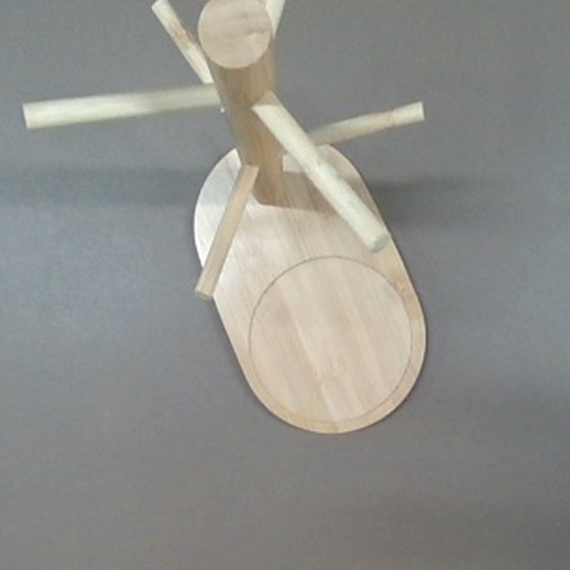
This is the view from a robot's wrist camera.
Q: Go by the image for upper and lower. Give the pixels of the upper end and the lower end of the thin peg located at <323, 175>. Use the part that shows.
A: <259, 100> and <383, 246>
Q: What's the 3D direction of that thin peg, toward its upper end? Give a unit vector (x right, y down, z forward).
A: [-0.58, -0.72, 0.37]
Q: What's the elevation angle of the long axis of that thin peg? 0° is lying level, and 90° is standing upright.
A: 19 degrees.
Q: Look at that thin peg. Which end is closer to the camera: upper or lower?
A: The lower end.
